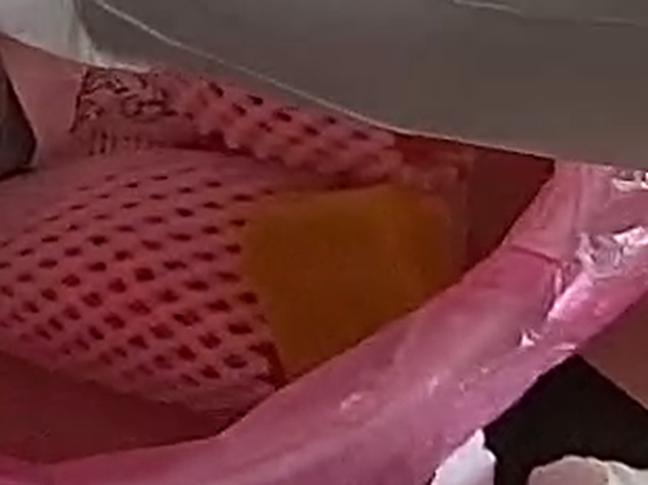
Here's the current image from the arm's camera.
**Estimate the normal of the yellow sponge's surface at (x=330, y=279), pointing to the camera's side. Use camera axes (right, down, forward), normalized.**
[-0.52, 0.29, -0.81]

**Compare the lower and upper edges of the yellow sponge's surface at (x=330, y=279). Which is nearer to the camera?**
upper

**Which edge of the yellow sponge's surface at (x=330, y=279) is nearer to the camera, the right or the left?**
right

